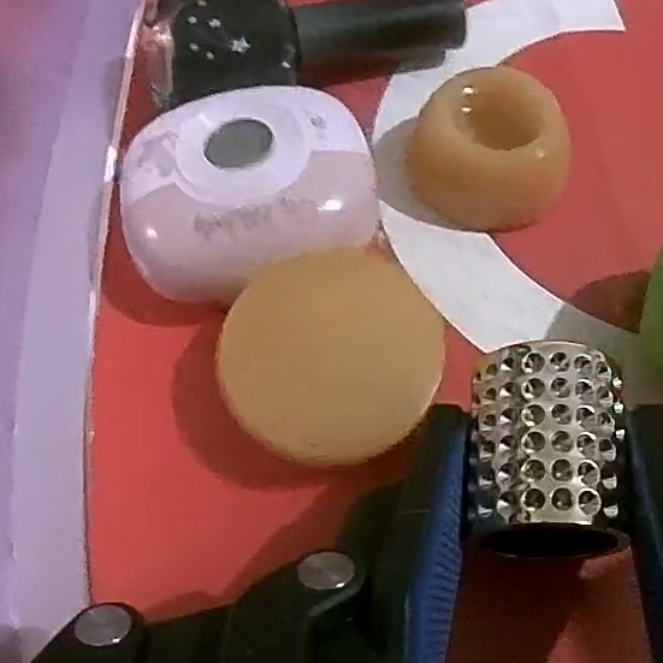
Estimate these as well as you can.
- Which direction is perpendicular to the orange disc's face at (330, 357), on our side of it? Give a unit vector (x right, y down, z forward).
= x=-0.06, y=-0.40, z=-0.91
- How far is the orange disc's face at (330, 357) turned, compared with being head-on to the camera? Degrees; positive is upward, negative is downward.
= 22
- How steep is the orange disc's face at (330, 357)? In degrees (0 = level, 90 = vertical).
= 5°
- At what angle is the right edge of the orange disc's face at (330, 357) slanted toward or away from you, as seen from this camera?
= toward by 4°
